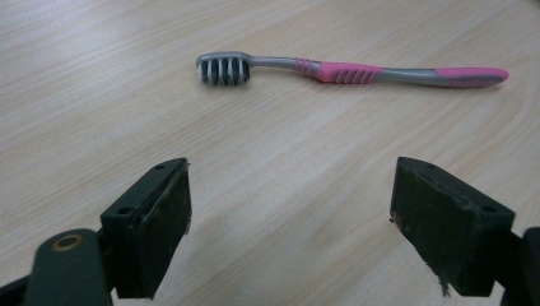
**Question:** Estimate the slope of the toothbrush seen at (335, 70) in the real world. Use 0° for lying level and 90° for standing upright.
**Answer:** 0°

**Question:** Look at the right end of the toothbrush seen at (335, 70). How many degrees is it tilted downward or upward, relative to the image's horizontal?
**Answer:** 4° down

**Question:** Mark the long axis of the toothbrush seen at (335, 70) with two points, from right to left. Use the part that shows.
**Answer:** (505, 82) and (196, 61)

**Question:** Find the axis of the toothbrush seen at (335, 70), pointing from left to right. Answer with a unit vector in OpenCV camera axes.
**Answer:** [1.00, 0.06, 0.03]

